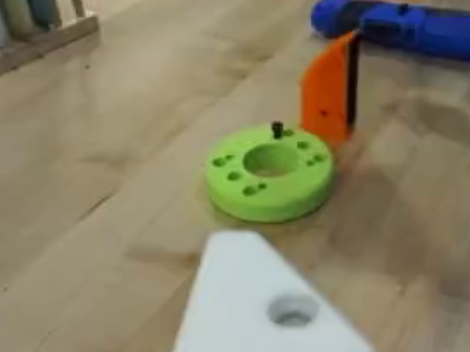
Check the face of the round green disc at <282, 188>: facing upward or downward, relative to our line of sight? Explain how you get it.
Normal (right, down, forward): x=-0.08, y=-0.76, z=-0.64
Result: Up
